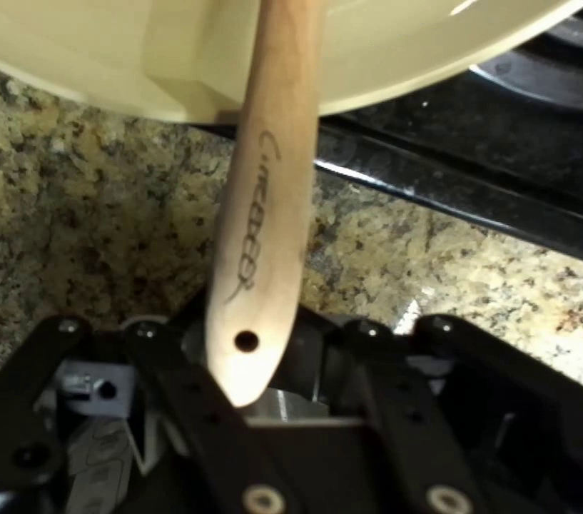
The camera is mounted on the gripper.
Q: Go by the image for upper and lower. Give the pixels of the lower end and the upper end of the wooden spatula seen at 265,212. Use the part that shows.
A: 240,406 and 292,0
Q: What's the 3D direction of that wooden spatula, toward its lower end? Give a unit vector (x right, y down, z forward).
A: (-0.12, 0.99, -0.02)
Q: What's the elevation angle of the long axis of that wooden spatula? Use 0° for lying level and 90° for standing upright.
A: 23°
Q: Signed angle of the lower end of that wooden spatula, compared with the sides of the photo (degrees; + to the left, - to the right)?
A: 7
